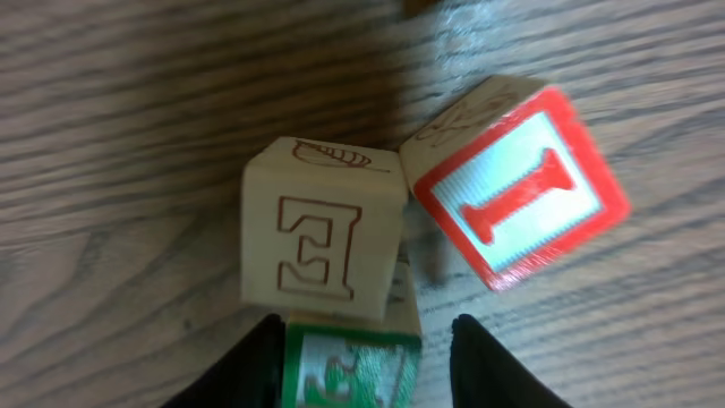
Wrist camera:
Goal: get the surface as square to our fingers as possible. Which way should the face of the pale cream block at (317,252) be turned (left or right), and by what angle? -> Turn it right by 2°.
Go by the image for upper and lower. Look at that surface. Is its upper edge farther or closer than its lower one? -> Closer.
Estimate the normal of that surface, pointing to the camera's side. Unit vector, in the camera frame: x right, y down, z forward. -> x=-0.04, y=0.33, z=-0.94
